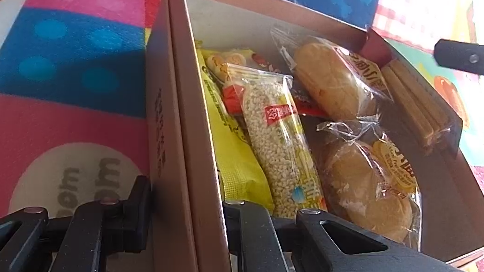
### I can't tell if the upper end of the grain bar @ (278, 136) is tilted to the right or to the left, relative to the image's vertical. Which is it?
Left

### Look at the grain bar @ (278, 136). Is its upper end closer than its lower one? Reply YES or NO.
NO

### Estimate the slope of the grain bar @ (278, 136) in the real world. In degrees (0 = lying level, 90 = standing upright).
17°

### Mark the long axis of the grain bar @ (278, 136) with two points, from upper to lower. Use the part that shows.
(250, 55) and (304, 217)

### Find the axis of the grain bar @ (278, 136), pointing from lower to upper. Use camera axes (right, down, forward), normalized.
x=-0.28, y=-0.92, z=0.28

